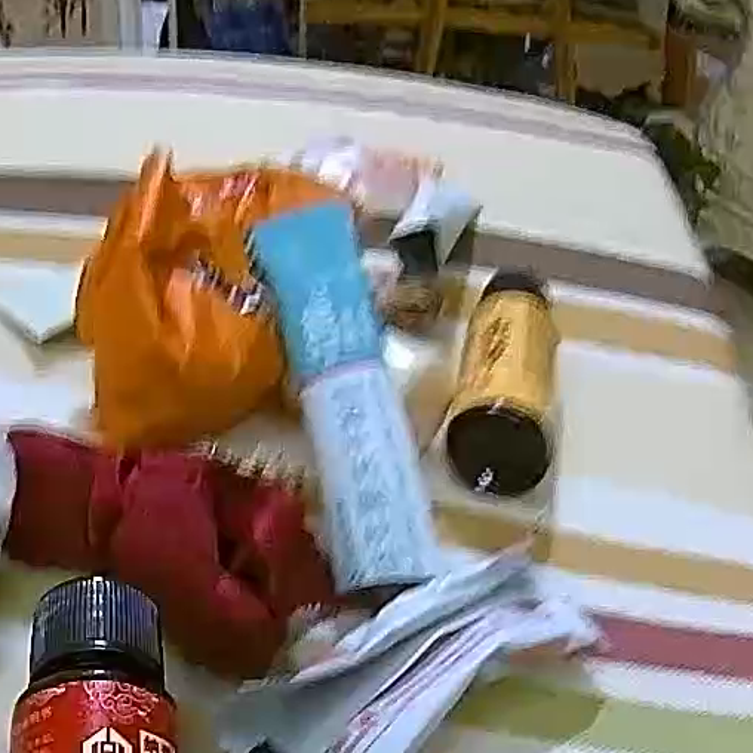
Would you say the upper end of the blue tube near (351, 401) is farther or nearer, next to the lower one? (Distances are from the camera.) Farther
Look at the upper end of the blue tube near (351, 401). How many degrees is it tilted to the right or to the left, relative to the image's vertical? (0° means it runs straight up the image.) 15° to the left
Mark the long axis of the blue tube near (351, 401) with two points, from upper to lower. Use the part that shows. (295, 206) and (397, 598)
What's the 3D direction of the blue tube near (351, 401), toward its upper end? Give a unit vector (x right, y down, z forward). x=-0.22, y=-0.80, z=0.56
